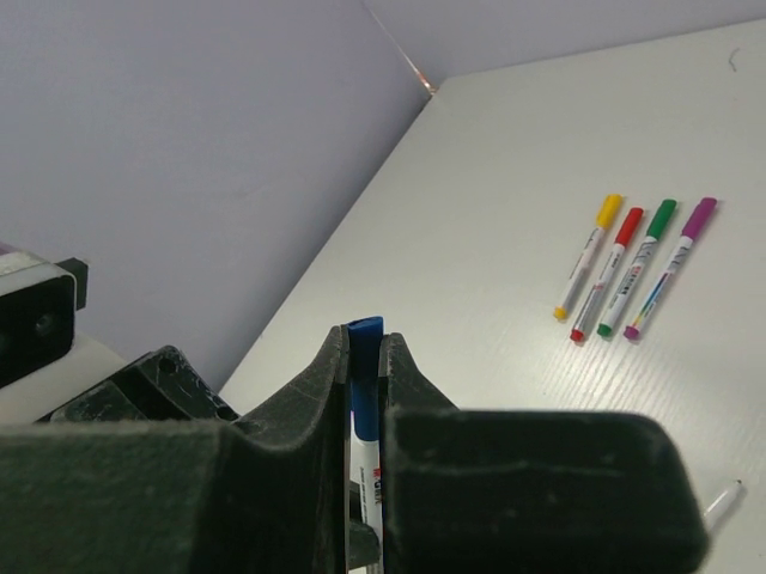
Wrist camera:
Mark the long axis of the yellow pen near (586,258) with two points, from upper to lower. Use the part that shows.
(616,194) and (558,319)
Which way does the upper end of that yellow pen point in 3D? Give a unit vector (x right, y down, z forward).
[0.49, -0.84, 0.22]
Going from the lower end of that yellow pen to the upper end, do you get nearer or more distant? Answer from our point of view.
More distant
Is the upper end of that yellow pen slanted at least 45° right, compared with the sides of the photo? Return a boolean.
False
